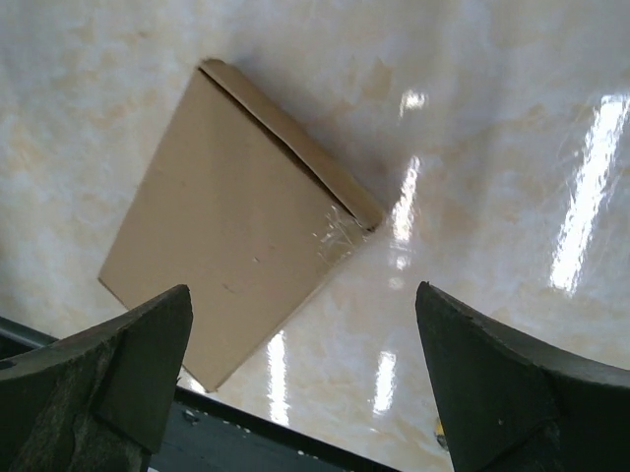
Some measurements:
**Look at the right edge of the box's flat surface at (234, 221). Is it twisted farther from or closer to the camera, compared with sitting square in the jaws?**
Closer

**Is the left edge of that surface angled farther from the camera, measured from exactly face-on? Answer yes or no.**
Yes

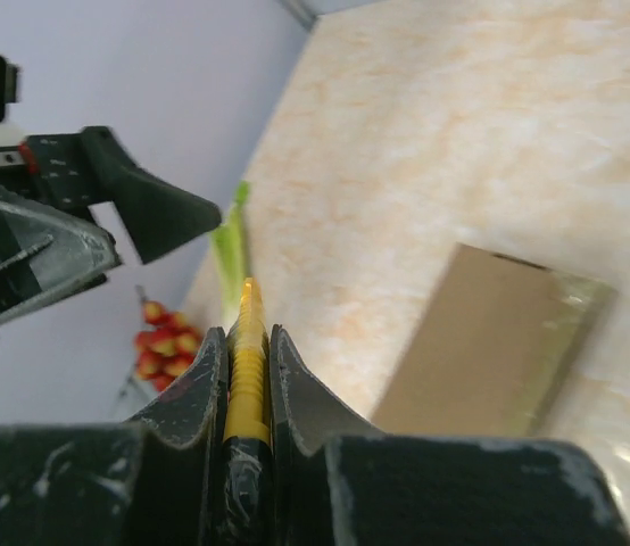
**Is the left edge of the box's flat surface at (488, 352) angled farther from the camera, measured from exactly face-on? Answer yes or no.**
Yes

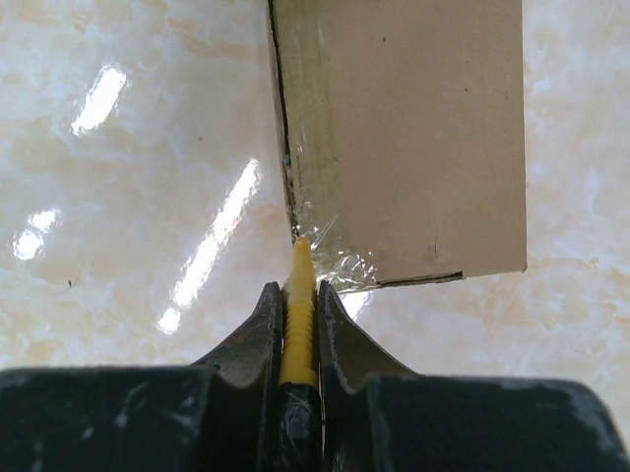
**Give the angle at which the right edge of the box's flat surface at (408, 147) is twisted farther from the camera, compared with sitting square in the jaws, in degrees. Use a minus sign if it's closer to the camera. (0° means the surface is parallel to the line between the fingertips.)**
5

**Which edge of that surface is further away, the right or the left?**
Right

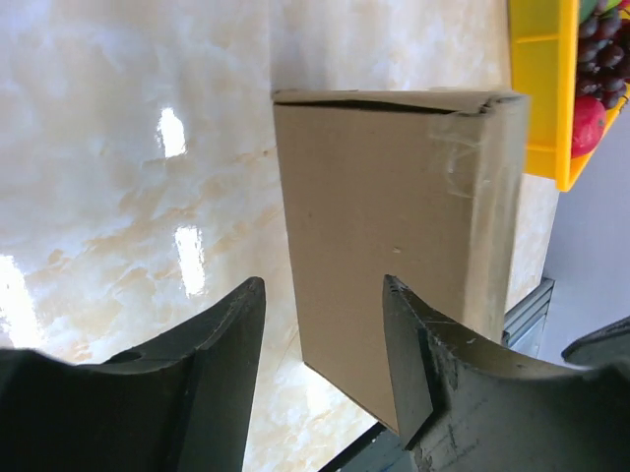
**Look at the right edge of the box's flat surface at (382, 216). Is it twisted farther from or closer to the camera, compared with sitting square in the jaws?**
Closer

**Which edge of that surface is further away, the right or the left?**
Left

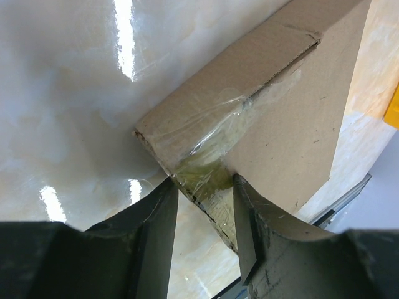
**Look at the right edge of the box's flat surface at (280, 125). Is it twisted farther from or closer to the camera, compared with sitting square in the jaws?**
Farther

